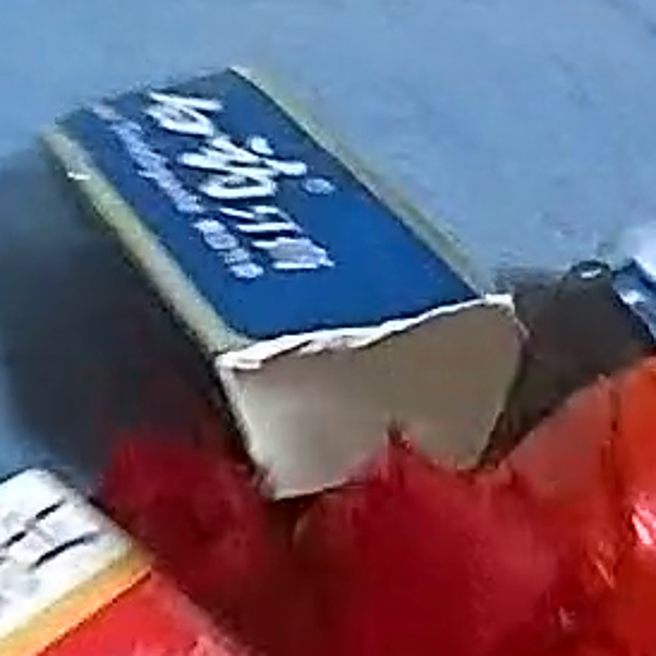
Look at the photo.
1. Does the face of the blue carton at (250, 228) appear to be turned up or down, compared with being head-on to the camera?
Up
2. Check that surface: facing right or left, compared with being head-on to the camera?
Right
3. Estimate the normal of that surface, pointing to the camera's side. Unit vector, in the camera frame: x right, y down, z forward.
[0.19, -0.79, -0.59]
